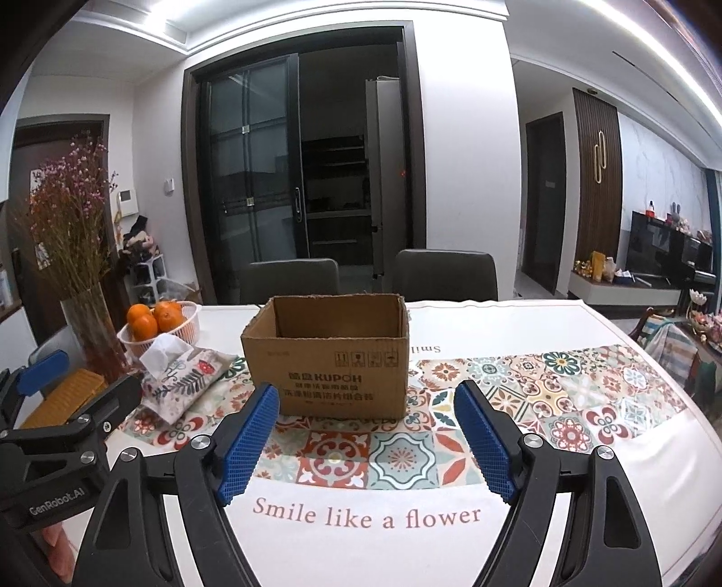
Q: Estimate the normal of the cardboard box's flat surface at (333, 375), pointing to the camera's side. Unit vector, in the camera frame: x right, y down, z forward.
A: x=-0.09, y=0.38, z=-0.92
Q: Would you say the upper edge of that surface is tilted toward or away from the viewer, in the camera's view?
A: Toward.
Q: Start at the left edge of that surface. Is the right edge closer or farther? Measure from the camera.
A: Closer.
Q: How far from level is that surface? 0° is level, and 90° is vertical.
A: 88°.
